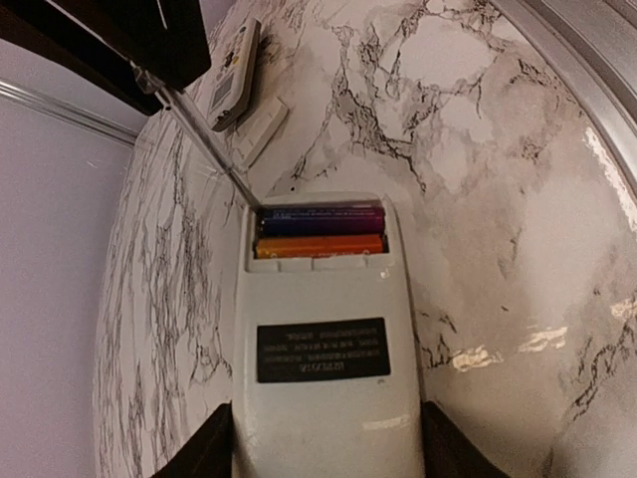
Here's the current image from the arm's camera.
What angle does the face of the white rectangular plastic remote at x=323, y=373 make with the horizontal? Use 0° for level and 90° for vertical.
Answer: 43°
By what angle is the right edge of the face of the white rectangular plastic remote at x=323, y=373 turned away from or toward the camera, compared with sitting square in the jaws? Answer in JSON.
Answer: {"direction": "none", "degrees": 0}
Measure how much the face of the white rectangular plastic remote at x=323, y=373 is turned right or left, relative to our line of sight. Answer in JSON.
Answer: {"direction": "left", "degrees": 2}
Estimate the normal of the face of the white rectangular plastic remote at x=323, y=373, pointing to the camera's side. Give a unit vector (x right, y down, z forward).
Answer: (-0.04, -0.51, -0.86)
